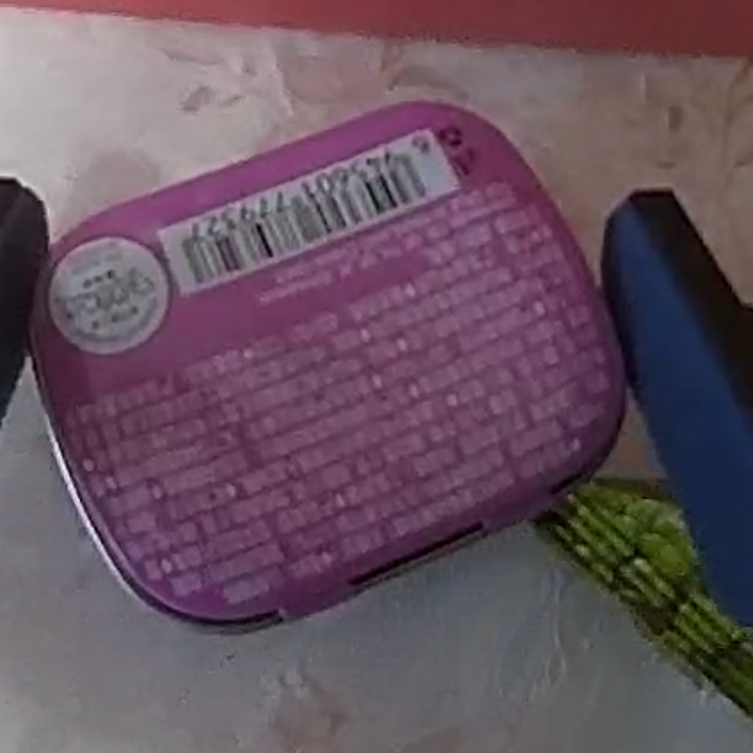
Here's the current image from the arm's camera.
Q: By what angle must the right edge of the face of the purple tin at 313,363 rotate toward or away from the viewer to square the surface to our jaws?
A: Turn it 1 deg toward the viewer
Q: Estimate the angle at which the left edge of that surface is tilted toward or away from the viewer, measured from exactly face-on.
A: 2 deg toward
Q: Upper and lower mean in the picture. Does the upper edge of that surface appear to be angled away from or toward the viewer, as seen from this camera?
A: Away
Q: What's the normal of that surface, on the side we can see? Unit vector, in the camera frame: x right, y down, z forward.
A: x=0.09, y=-0.13, z=-0.99
